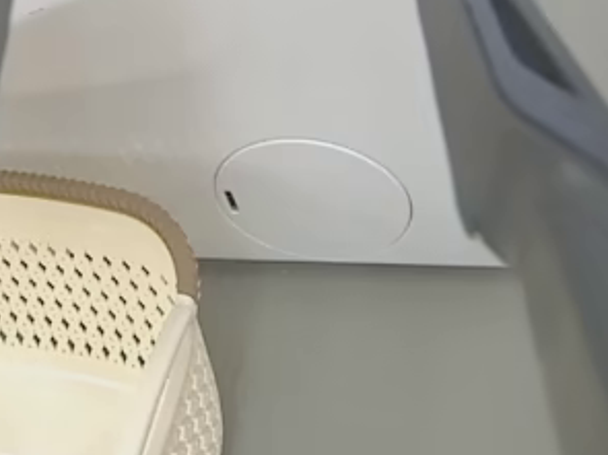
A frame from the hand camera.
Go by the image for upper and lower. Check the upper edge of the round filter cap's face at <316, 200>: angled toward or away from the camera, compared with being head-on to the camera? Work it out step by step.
Normal (right, down, forward): (-0.13, 0.81, -0.58)
Result: toward
